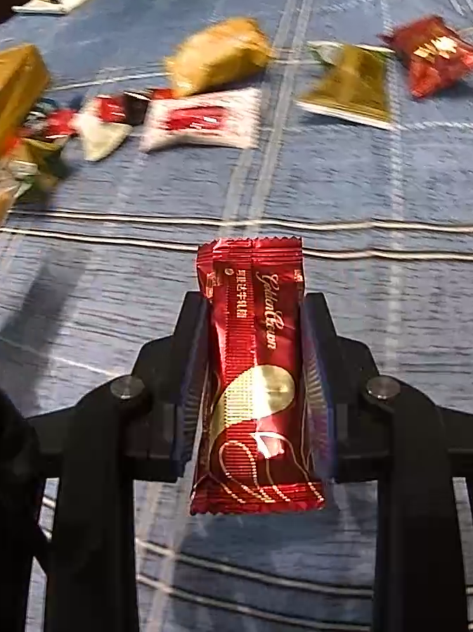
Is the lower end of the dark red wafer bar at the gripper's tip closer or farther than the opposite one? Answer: Closer
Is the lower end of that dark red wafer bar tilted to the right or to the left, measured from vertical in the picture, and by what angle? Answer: 0 deg
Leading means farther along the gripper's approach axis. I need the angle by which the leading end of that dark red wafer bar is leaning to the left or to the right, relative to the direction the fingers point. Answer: 0 deg
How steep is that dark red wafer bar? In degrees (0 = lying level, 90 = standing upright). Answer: 4 deg
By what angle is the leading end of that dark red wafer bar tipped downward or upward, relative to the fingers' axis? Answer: Up by 30 deg
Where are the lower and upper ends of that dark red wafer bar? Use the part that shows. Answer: (254, 513) and (253, 238)
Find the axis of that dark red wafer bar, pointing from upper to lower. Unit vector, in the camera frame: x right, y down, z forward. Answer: x=-0.02, y=0.88, z=-0.48
